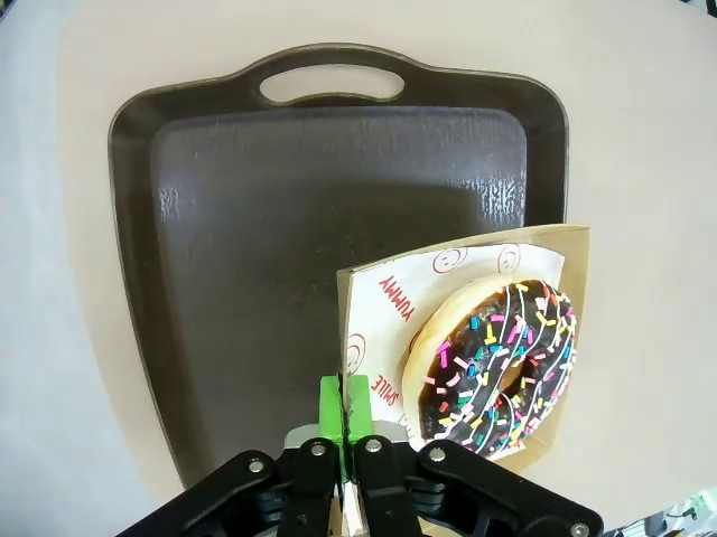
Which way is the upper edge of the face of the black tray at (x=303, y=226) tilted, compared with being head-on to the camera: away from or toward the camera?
Toward.
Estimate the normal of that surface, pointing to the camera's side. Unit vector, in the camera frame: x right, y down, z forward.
x=0.01, y=0.29, z=-0.96
